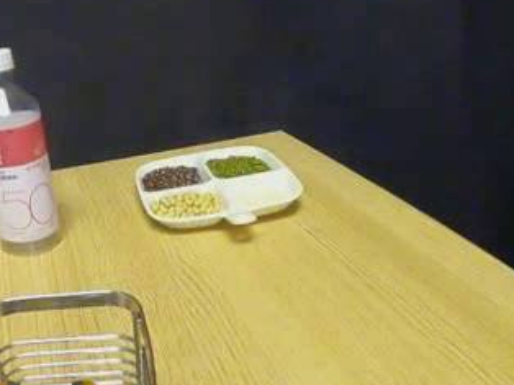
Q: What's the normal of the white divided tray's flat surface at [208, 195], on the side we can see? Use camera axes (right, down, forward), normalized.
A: x=-0.07, y=-0.90, z=-0.44
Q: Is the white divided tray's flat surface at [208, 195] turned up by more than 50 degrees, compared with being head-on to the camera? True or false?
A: True.
